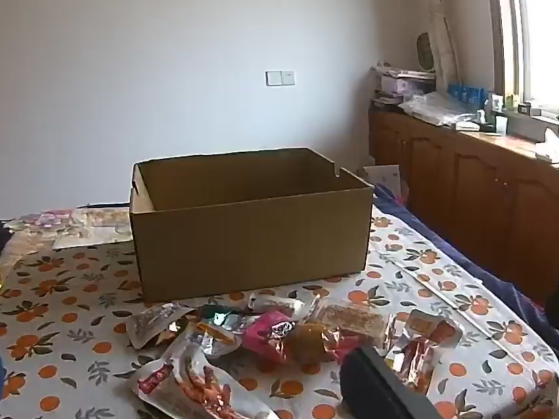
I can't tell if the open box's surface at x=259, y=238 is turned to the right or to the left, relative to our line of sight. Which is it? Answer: right
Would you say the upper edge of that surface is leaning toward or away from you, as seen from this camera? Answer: toward
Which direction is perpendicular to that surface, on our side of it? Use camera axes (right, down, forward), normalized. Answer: [0.32, 0.39, -0.87]
